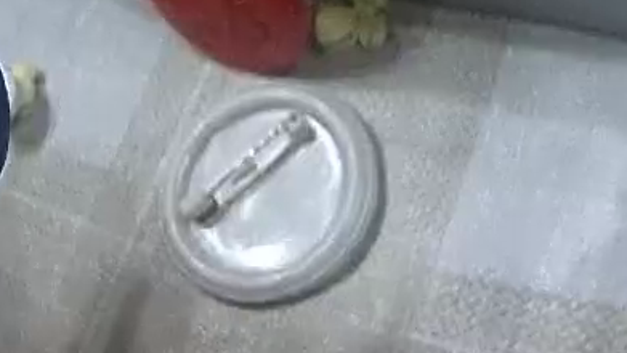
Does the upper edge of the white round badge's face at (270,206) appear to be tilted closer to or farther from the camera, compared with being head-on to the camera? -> Farther.
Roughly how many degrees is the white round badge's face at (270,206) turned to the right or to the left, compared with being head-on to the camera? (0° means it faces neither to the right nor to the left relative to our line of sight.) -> Left by 28°.
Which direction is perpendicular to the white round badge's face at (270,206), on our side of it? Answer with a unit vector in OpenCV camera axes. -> (-0.42, -0.33, -0.85)
